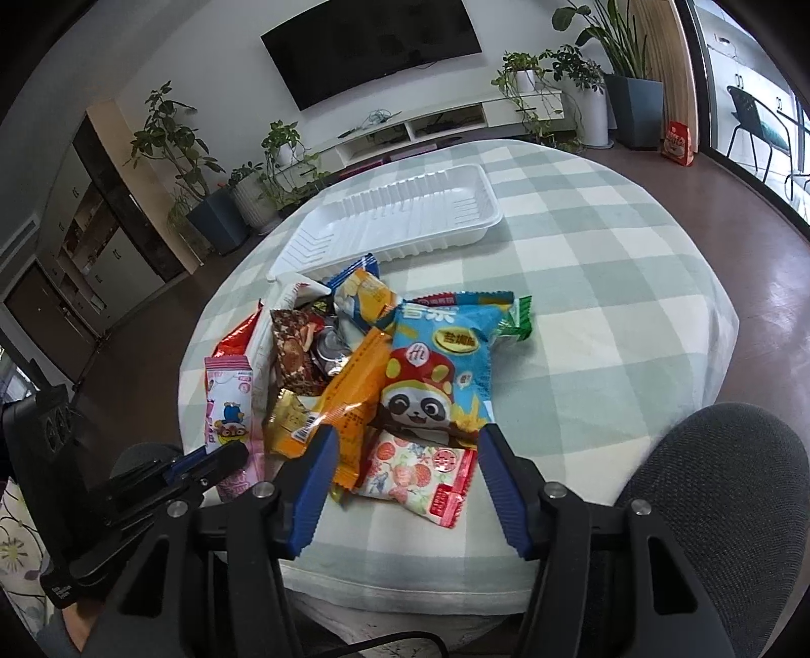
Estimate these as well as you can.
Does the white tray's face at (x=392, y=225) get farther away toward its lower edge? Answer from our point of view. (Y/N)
N

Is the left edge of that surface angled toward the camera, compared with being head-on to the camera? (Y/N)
N

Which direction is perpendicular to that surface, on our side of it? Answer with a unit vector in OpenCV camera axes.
x=-0.33, y=-0.65, z=-0.69

